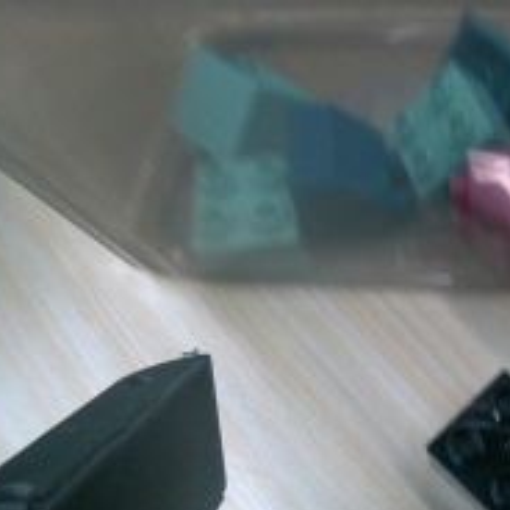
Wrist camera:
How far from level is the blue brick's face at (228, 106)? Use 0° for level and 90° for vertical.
85°
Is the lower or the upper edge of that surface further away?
the lower edge
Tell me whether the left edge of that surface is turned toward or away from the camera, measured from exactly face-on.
away from the camera
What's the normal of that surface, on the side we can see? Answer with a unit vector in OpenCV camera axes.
[-0.18, 0.90, -0.39]
